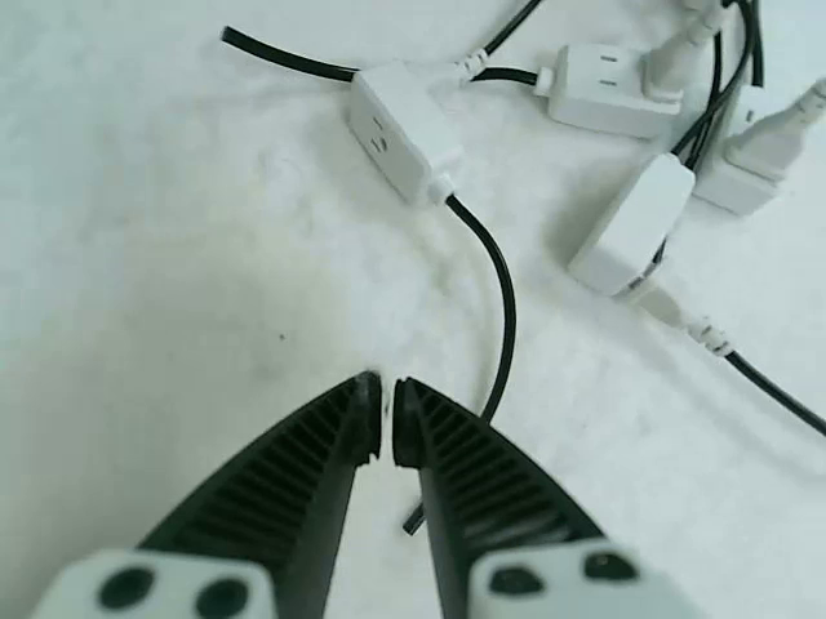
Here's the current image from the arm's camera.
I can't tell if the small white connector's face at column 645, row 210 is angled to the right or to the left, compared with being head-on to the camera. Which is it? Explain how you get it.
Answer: Normal (right, down, forward): x=0.07, y=-0.26, z=-0.96
Result: Right
